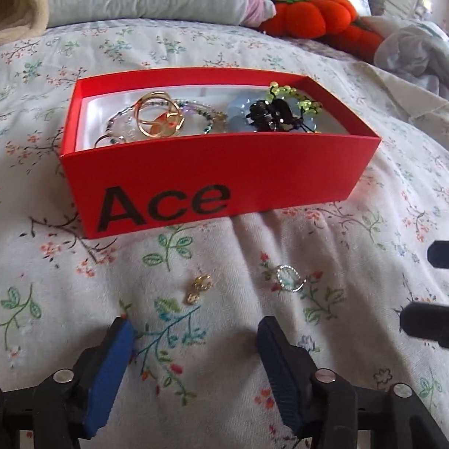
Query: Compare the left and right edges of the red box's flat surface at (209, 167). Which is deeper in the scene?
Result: right
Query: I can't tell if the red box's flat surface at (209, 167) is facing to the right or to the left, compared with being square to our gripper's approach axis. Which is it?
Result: right
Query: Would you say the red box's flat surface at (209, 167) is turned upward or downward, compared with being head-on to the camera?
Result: down
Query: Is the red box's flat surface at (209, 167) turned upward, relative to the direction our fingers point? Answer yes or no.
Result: no
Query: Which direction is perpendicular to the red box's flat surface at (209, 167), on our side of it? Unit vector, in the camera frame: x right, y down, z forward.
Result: x=0.31, y=0.76, z=-0.57
